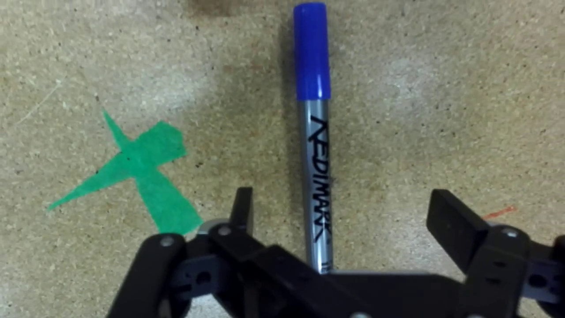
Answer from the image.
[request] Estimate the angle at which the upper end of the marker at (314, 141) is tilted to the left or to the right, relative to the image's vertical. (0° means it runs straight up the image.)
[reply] 2 degrees to the left
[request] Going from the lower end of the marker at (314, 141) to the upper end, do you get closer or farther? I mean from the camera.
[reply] Closer
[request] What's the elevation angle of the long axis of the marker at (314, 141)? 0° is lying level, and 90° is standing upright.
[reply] 2 degrees
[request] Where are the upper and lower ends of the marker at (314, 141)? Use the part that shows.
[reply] (310, 2) and (318, 273)
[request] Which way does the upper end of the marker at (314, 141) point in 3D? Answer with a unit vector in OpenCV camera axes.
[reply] [-0.05, -0.98, -0.19]
